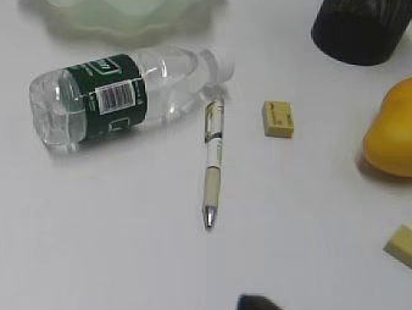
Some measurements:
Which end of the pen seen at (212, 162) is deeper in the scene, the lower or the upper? The upper end
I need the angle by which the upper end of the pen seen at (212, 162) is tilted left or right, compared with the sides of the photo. Right by 2 degrees
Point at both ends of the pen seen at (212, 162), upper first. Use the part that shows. (215, 94) and (210, 230)
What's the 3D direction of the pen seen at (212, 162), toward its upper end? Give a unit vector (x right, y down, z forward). (0.03, -0.70, 0.72)
